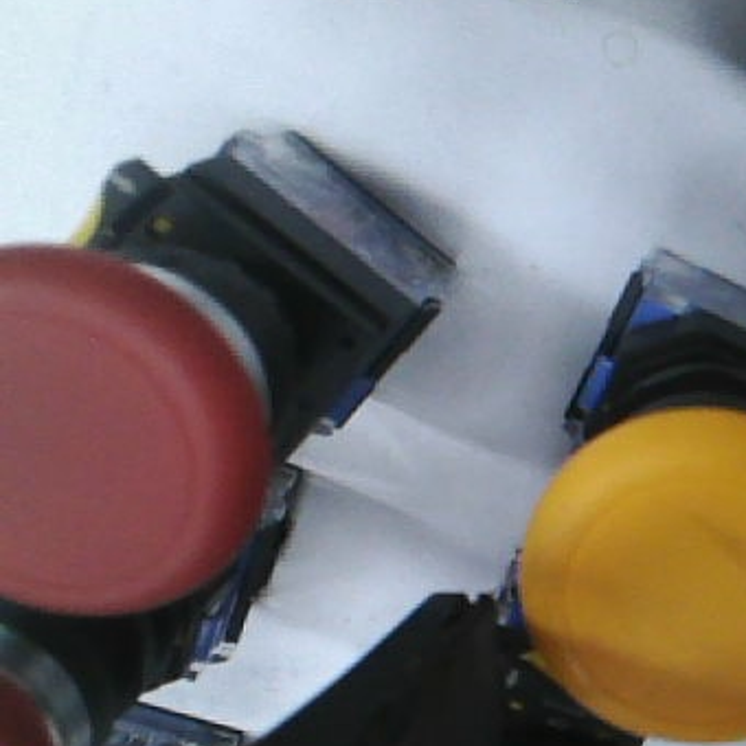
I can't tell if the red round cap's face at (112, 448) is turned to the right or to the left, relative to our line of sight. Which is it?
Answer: Left
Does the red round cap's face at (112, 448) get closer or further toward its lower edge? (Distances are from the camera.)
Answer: Further
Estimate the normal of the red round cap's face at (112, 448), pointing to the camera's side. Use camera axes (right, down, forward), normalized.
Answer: (-0.28, 0.30, -0.91)
